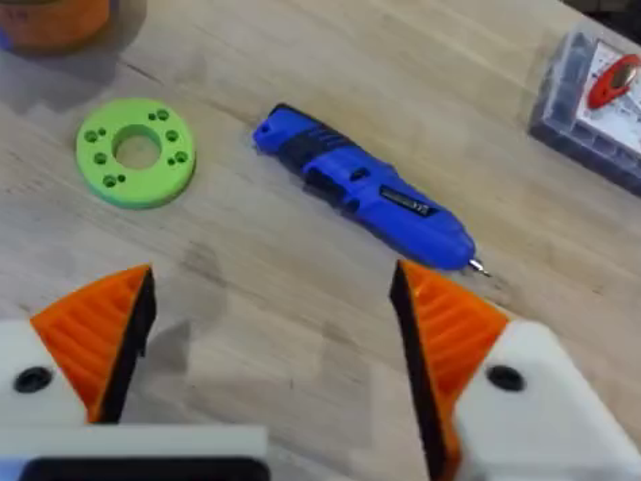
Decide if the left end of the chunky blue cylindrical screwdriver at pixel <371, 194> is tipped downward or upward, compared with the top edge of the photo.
up
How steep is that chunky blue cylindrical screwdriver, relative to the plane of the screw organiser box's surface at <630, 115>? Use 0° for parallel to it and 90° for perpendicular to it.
1 degree
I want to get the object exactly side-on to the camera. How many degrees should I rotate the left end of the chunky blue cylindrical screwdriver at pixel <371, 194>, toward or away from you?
turn it 7 degrees away from me
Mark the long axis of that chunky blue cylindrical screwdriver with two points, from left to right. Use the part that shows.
<265, 116> and <485, 277>
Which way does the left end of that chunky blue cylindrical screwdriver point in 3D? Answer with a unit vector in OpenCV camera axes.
(-0.80, -0.59, -0.09)
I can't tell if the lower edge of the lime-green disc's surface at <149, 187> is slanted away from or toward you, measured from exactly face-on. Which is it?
toward
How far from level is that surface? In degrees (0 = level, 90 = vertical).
0 degrees
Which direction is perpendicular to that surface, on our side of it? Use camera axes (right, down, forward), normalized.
(0.31, -0.23, -0.92)
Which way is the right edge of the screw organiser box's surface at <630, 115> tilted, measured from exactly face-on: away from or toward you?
away
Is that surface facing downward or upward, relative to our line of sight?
up
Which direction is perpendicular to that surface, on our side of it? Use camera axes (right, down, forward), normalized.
(0.27, -0.20, -0.94)
